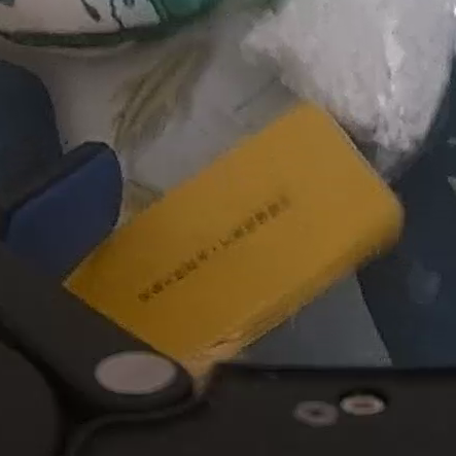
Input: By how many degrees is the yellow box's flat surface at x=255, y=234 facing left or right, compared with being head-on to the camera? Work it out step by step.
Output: Normal (right, down, forward): x=-0.14, y=-0.19, z=-0.97
Result: 6 deg left
